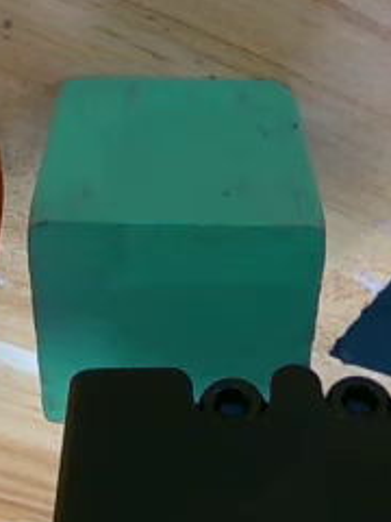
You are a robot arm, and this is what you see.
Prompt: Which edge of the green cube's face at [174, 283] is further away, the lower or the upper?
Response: lower

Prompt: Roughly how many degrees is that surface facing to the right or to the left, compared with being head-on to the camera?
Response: 0°

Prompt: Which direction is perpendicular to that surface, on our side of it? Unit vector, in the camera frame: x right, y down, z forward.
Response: (0.02, 0.57, -0.82)

